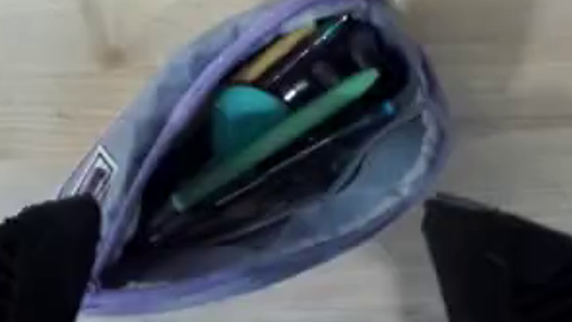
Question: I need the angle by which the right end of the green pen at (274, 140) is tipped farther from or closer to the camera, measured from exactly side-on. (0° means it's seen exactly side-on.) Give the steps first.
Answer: Ends: right (378, 71); left (170, 207)
Axis, left to right (right, down, forward): [0.84, -0.54, -0.08]
Result: 5 degrees closer to the camera

